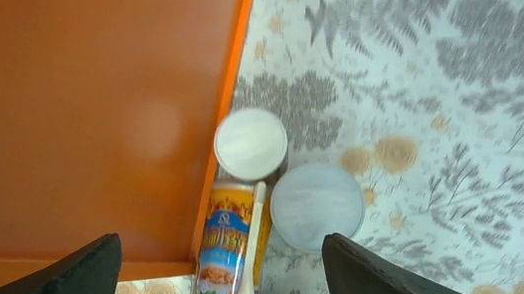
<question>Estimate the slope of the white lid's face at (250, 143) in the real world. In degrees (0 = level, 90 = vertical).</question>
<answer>4°</answer>
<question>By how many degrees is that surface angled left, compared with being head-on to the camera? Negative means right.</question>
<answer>6</answer>
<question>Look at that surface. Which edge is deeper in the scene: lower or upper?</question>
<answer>upper</answer>
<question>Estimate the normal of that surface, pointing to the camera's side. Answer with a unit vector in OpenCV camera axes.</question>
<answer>[-0.08, -0.23, -0.97]</answer>
